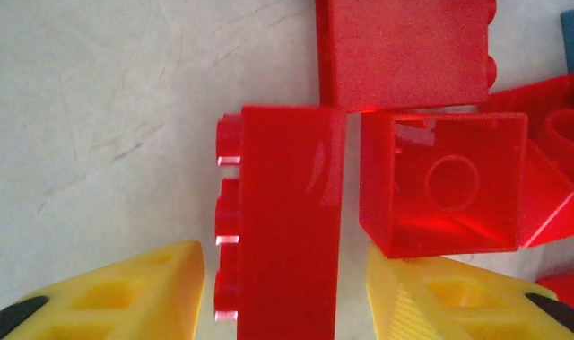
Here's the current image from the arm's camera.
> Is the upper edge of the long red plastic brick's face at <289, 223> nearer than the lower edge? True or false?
True
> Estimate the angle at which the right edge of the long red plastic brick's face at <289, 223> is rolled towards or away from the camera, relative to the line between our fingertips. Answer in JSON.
{"direction": "away", "degrees": 4}
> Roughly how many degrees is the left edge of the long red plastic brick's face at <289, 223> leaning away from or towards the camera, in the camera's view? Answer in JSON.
{"direction": "towards", "degrees": 6}
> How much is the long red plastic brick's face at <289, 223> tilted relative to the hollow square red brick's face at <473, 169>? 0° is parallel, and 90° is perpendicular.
7 deg
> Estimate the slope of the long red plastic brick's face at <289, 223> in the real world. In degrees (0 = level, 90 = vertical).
2 deg
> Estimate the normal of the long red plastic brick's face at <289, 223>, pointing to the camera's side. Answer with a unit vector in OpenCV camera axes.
x=0.09, y=0.23, z=-0.97
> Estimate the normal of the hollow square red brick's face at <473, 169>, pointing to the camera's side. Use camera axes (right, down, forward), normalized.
x=0.01, y=0.15, z=-0.99
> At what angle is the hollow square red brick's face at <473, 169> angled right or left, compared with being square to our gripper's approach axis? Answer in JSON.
{"direction": "none", "degrees": 0}
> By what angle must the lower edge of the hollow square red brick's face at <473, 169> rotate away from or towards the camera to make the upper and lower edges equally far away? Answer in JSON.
{"turn": "towards", "degrees": 9}
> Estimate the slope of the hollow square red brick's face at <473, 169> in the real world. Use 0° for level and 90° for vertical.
7 deg
